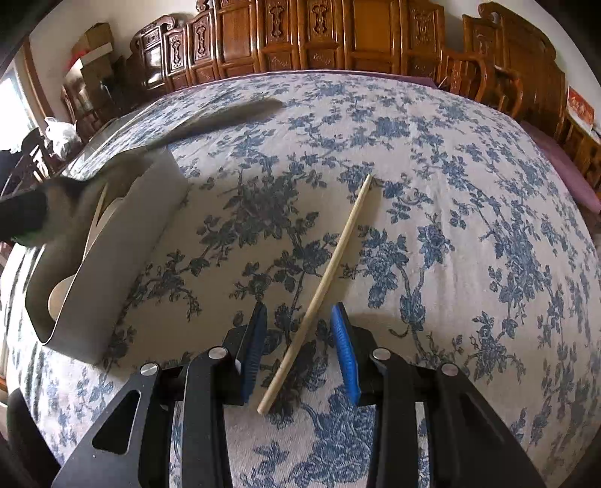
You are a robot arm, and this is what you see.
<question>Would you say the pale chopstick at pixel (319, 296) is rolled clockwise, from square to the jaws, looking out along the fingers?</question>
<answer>yes</answer>
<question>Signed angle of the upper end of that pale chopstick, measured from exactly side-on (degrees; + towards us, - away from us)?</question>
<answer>-26</answer>
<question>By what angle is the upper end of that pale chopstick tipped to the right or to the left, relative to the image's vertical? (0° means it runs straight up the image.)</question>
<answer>25 deg right</answer>
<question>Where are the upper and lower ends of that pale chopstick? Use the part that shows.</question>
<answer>(370, 174) and (260, 414)</answer>
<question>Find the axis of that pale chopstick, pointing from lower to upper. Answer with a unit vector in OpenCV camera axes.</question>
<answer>[0.42, -0.78, 0.47]</answer>
